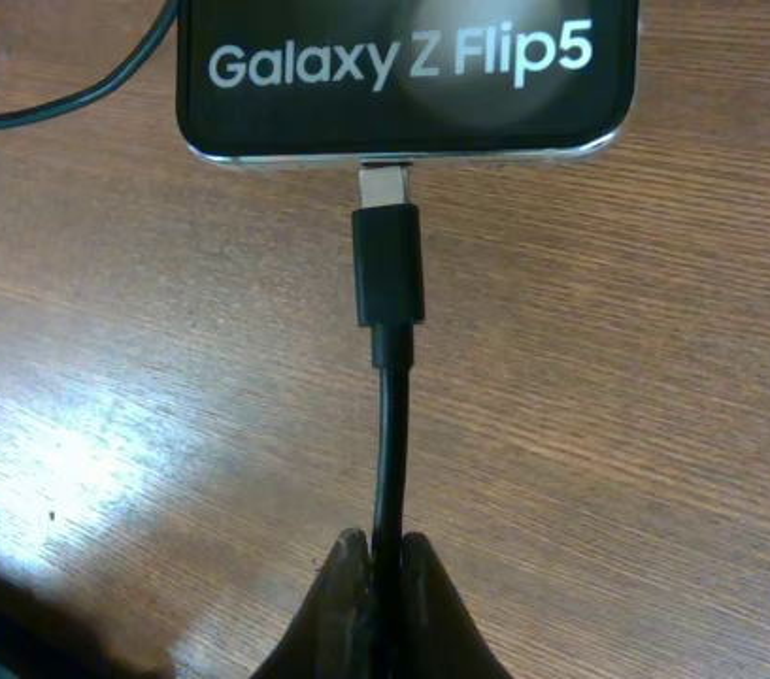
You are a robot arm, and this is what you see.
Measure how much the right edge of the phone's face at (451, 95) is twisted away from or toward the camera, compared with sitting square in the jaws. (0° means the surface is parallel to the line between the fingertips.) 11° toward
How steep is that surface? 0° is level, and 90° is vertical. 13°
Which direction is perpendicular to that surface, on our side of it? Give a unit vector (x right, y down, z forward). x=-0.20, y=0.06, z=-0.98
